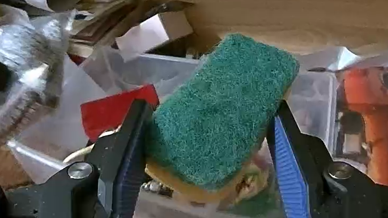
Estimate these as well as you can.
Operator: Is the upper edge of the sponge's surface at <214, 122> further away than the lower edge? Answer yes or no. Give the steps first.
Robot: Normal (right, down, forward): x=-0.11, y=-0.47, z=-0.88
Result: Yes
